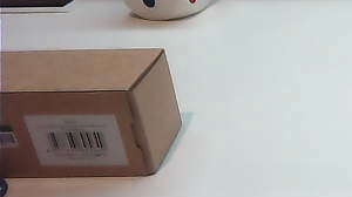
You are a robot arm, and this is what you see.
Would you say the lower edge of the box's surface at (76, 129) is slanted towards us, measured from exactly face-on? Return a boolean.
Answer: False
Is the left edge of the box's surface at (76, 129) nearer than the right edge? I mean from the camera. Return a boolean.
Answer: False
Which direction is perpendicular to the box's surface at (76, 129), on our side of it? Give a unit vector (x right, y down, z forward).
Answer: [-0.32, 0.47, -0.82]
